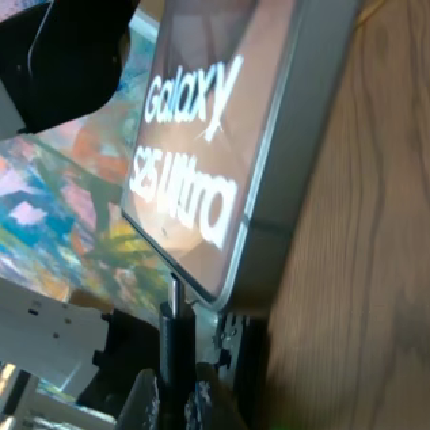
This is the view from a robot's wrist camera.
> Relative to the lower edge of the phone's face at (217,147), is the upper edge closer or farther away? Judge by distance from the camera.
farther away
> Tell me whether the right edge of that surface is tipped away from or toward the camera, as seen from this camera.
toward
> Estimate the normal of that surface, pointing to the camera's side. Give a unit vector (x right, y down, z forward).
x=-0.89, y=-0.20, z=-0.40
